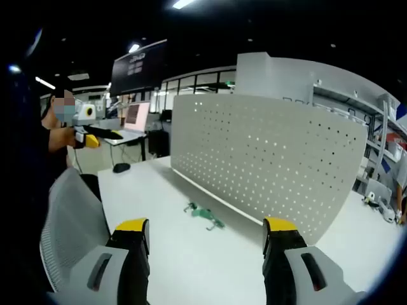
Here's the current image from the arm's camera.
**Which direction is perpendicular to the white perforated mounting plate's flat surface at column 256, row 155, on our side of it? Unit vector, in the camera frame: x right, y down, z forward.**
[-0.70, 0.15, -0.69]

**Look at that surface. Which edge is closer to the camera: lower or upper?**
Upper.

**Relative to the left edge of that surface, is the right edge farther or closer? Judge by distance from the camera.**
Closer.

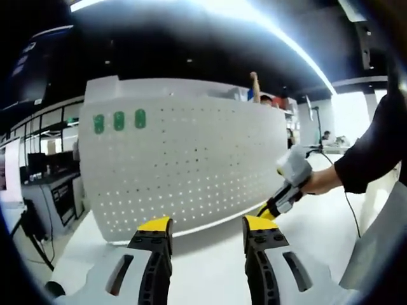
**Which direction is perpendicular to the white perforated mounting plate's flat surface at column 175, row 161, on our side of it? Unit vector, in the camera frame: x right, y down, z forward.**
[0.41, 0.03, -0.91]

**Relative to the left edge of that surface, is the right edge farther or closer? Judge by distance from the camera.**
Farther.

